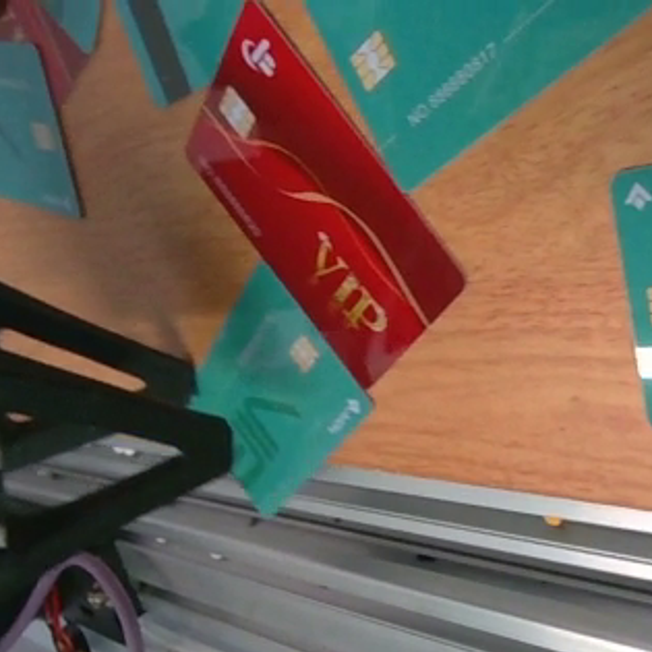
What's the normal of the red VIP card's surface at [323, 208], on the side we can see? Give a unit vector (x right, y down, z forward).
(-0.69, 0.33, -0.64)
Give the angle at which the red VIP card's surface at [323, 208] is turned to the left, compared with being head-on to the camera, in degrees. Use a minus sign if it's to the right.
46
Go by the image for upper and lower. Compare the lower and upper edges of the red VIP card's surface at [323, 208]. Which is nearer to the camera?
The upper edge
